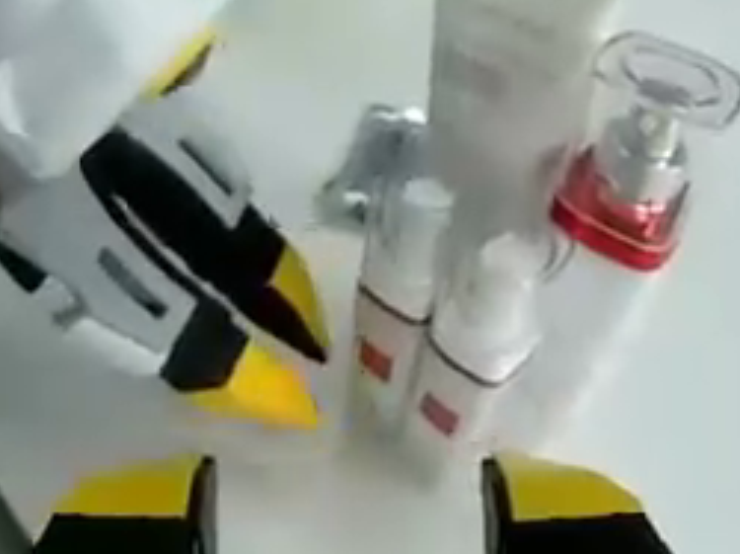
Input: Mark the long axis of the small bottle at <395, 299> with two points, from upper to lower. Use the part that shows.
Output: <418, 176> and <370, 421>
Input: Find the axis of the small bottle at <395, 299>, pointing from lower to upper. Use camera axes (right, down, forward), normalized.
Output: (0.11, -0.72, -0.68)
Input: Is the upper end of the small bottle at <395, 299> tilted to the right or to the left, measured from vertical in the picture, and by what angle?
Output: right by 11 degrees
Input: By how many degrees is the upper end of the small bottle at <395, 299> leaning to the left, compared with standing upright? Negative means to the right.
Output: -2
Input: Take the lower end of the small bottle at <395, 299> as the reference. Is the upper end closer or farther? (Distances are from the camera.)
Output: closer
